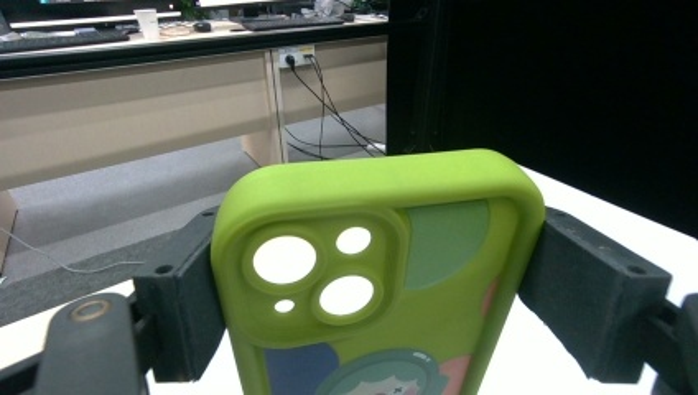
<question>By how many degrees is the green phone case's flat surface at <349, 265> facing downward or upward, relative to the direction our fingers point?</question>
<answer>downward by 10 degrees</answer>
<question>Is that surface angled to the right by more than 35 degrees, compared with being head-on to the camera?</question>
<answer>no</answer>
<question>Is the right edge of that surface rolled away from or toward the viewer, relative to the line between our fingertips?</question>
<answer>away from the viewer</answer>
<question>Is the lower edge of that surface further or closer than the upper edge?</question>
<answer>further</answer>
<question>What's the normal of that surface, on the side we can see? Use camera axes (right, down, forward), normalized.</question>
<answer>[0.19, 0.45, -0.87]</answer>
